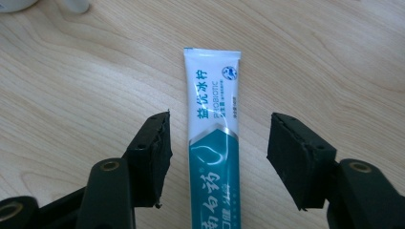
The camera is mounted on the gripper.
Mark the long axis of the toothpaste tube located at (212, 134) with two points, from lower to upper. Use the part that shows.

(214, 228) and (211, 46)

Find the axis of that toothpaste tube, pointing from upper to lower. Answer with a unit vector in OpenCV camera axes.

x=0.00, y=0.96, z=-0.27

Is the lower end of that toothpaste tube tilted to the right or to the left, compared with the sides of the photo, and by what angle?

right by 1 deg

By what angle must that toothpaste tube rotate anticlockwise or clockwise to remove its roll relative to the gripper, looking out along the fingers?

0 deg

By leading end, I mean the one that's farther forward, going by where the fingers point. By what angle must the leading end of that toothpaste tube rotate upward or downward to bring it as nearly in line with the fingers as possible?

turn it down by 56 deg

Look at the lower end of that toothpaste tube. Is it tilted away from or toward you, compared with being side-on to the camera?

toward

